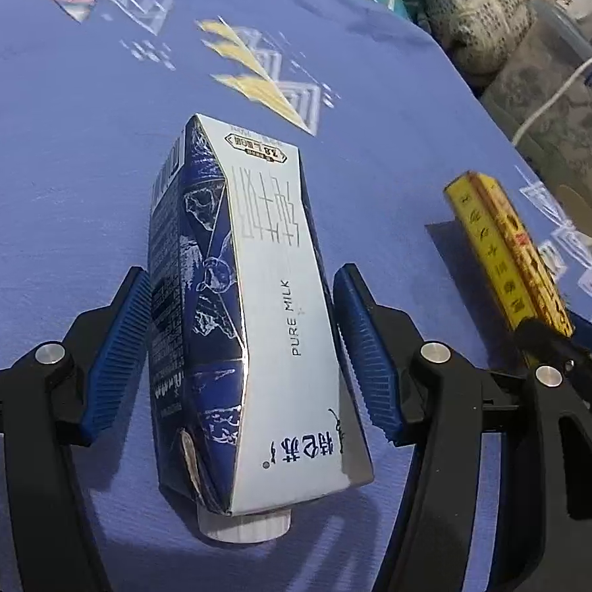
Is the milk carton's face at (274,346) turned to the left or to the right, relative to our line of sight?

to the right

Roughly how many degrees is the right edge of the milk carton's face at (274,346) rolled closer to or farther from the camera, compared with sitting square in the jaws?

farther from the camera by 26°

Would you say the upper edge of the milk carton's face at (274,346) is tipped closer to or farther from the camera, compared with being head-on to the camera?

farther from the camera

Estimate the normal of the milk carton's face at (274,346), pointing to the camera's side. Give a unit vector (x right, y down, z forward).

[0.54, -0.35, -0.77]

